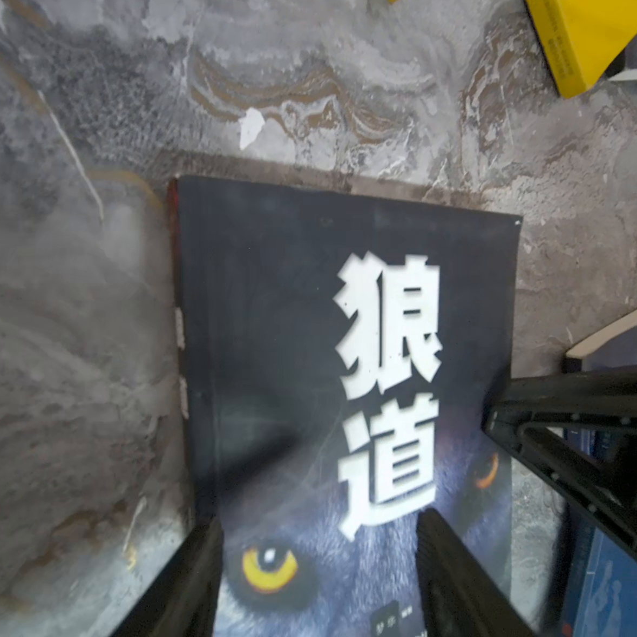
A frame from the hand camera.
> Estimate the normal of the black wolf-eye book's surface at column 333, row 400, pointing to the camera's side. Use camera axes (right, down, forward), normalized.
(0.49, 0.09, -0.87)
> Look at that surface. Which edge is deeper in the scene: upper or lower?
the lower edge
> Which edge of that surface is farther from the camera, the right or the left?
the right edge
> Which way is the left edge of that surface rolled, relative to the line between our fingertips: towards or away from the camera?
towards the camera
